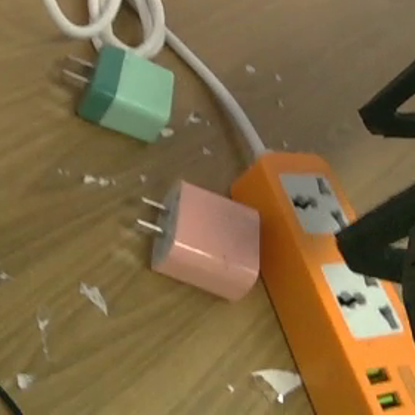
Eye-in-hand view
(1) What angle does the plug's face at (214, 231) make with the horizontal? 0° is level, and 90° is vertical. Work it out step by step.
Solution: Normal (right, down, forward): (0.45, -0.51, -0.73)
Up: (0.48, -0.51, -0.72)
Result: 1 degree.
